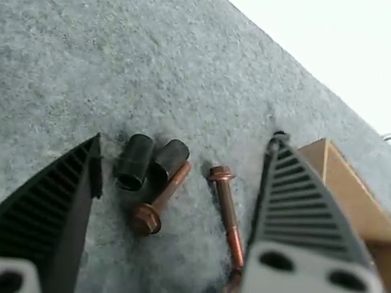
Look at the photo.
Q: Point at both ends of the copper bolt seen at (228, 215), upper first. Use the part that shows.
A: (218, 166) and (240, 269)
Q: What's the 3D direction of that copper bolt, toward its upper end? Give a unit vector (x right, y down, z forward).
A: [-0.16, -0.95, 0.26]
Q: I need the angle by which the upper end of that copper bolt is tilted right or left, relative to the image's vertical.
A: 12 degrees left.
